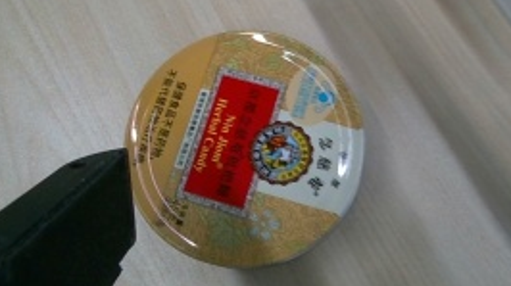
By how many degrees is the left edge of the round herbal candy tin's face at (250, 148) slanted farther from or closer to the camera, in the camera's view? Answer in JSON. {"direction": "farther", "degrees": 7}
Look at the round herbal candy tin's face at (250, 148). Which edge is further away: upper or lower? upper
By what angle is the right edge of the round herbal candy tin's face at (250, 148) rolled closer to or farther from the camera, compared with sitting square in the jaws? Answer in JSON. {"direction": "closer", "degrees": 2}
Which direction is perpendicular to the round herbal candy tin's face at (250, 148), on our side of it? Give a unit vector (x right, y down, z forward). x=-0.11, y=-0.20, z=-0.97
